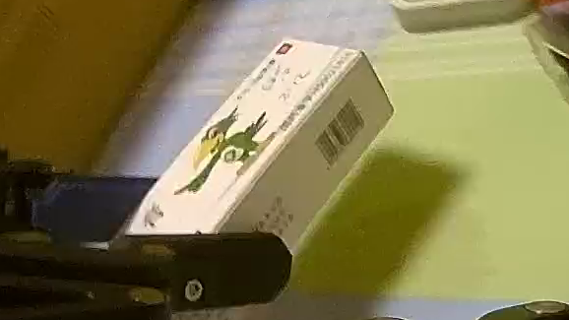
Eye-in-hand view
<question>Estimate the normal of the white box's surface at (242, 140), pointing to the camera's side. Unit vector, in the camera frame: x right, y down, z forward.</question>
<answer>(-0.47, -0.66, -0.58)</answer>
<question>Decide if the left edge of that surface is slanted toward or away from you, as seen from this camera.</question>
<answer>away from me</answer>
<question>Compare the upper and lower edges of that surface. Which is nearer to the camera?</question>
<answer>the lower edge</answer>
